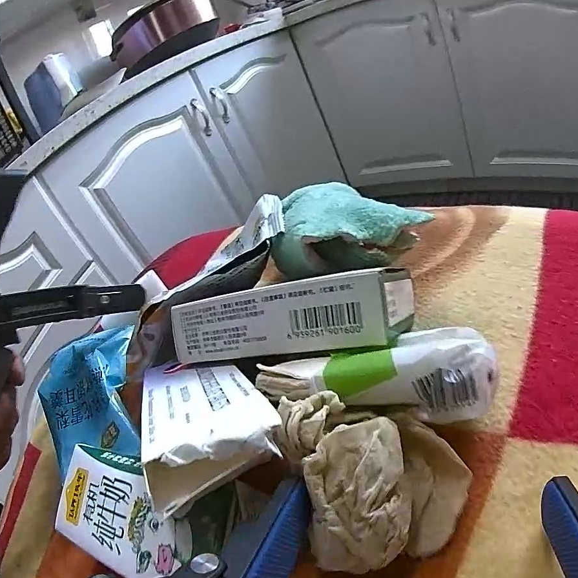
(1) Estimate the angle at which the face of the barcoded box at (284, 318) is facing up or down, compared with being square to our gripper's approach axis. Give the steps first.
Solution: Normal (right, down, forward): [-0.49, 0.02, -0.87]
Fingers: [0.31, -0.03, 0.95]
Result: up by 1 degree
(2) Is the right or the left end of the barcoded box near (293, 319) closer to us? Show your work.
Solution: Ends: right (414, 302); left (173, 341)
Axis, left to right (right, down, forward): [0.86, -0.16, -0.48]
Result: right
